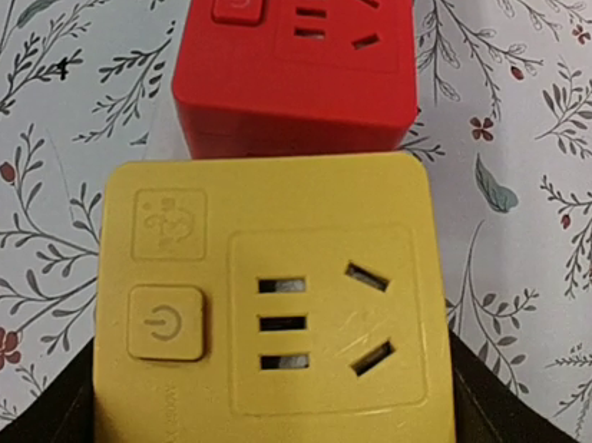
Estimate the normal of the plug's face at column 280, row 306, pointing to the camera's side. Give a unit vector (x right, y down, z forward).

x=0.04, y=-0.25, z=-0.97

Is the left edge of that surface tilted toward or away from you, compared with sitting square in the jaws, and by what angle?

0°.

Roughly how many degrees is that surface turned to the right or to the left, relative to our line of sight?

1° to the right.

